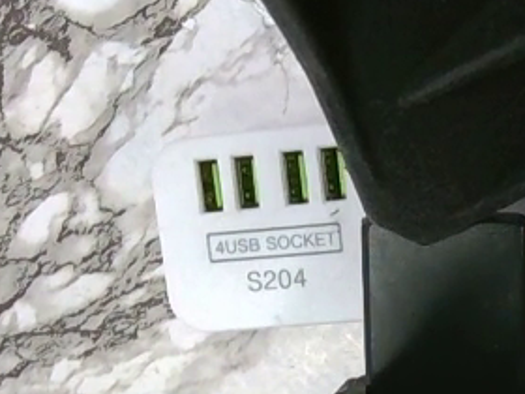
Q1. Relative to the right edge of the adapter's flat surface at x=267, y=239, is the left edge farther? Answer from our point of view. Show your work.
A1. Normal (right, down, forward): x=-0.38, y=-0.03, z=-0.93
Result: Yes

